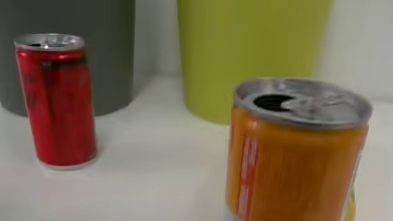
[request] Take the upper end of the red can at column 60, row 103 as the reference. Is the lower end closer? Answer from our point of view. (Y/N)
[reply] N
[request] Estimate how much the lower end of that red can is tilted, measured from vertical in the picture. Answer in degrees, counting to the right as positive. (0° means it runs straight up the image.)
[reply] 8
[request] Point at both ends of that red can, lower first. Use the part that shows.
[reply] column 68, row 167 and column 50, row 33
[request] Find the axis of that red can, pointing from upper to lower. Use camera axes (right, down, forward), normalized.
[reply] x=-0.06, y=0.94, z=0.33
